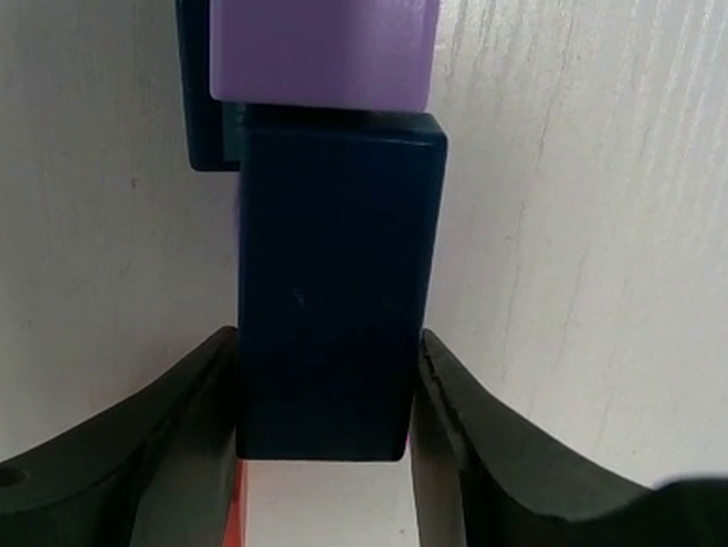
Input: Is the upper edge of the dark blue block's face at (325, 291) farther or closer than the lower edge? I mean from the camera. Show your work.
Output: Normal (right, down, forward): x=0.07, y=0.45, z=-0.89
Result: Closer
